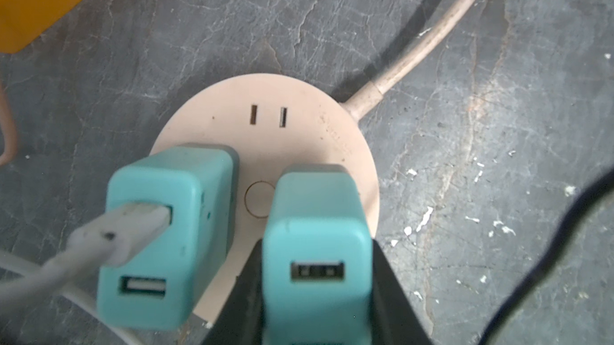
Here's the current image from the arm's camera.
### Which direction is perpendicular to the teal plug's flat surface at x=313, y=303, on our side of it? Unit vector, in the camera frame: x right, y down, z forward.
x=-0.01, y=0.30, z=-0.95

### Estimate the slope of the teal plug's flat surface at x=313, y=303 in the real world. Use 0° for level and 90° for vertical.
5 degrees

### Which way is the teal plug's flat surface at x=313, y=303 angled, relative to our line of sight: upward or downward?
down

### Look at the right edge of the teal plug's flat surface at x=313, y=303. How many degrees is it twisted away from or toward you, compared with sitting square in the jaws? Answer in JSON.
{"direction": "away", "degrees": 1}

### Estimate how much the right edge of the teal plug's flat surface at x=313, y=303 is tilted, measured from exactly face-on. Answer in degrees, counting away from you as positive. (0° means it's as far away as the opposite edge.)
1

